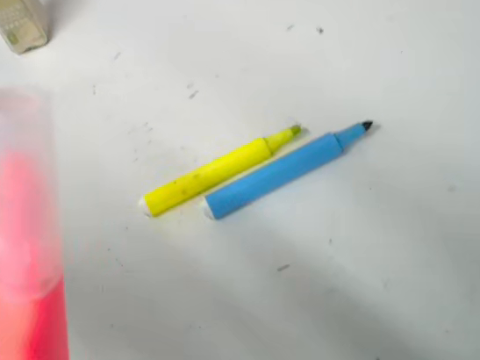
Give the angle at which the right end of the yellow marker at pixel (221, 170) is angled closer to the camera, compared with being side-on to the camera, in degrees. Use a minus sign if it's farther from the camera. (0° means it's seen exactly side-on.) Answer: -2
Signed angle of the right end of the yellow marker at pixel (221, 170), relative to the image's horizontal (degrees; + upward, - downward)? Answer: 27
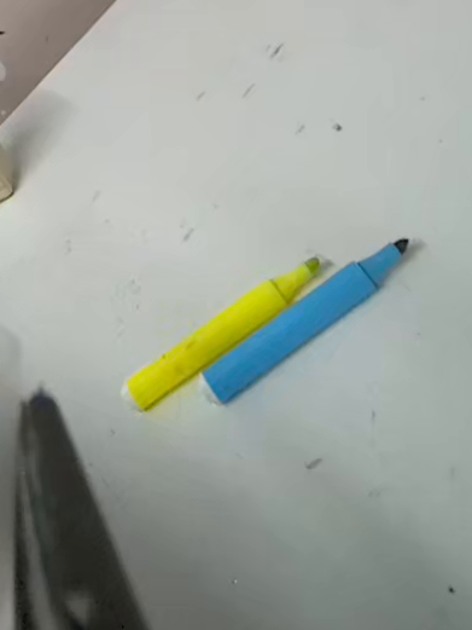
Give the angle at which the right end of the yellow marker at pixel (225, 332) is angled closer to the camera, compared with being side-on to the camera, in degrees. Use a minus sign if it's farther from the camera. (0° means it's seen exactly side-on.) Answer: 5
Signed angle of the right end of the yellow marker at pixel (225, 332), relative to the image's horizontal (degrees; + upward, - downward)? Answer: 36
